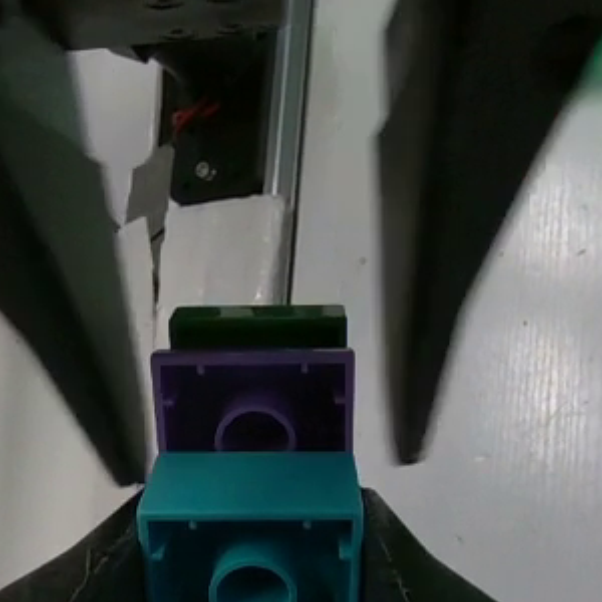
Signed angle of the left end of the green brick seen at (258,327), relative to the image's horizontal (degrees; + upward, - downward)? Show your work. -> Ends: left (169,330); right (346,324)
Result: -2
